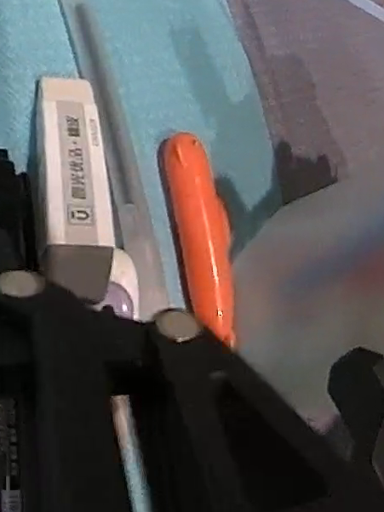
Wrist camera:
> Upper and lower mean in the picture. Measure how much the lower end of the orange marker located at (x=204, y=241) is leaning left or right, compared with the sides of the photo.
11° right.
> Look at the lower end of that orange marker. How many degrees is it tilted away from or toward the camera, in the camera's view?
3° away.
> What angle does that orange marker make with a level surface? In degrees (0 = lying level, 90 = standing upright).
2°.
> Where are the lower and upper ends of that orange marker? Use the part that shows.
(x=220, y=350) and (x=179, y=133)
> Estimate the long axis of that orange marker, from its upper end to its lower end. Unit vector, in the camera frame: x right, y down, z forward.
x=0.22, y=0.97, z=0.07
